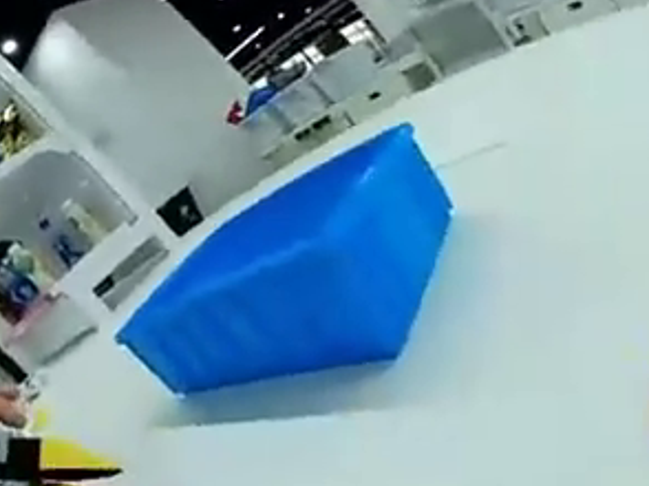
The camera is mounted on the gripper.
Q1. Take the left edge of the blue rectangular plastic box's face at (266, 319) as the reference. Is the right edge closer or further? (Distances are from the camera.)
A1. Closer

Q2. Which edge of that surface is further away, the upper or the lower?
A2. Lower

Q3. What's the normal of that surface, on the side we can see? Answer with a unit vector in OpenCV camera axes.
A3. (-0.32, 0.58, -0.75)

